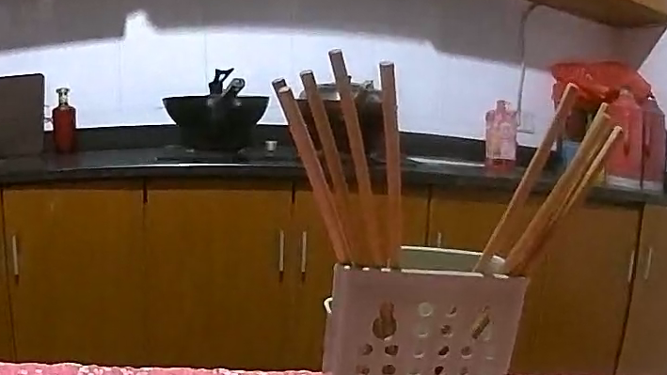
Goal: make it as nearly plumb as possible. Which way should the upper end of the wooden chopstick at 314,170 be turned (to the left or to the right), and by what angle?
Turn it right by 21°
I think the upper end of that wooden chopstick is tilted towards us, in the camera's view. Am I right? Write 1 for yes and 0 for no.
1
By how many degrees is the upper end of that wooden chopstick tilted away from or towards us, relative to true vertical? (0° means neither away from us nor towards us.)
Towards by 23°
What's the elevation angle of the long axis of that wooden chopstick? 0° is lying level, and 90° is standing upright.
60°
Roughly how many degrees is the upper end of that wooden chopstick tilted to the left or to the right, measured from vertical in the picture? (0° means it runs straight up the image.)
Left by 20°
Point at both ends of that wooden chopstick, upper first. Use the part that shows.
279,79 and 345,262
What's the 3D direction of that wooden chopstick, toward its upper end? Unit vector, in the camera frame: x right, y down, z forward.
(-0.27, -0.85, -0.46)
